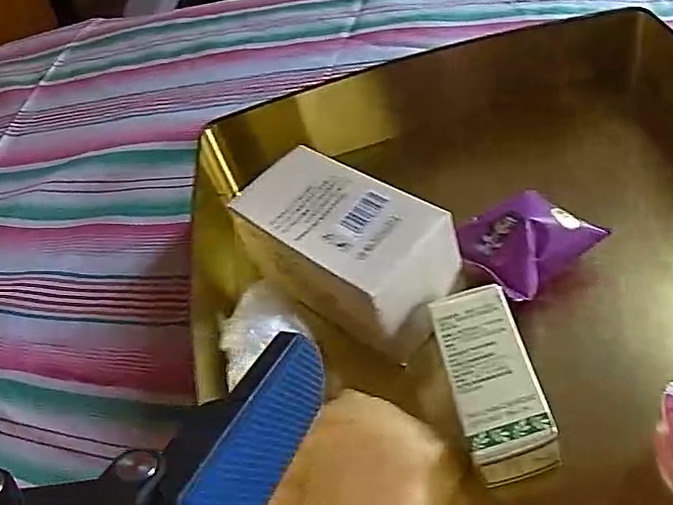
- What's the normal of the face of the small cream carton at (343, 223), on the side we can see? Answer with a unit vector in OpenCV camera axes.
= x=-0.29, y=-0.63, z=-0.72
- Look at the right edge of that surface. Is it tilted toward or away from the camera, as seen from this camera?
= Toward the camera
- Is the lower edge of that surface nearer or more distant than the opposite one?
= Nearer
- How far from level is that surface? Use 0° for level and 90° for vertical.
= 2°
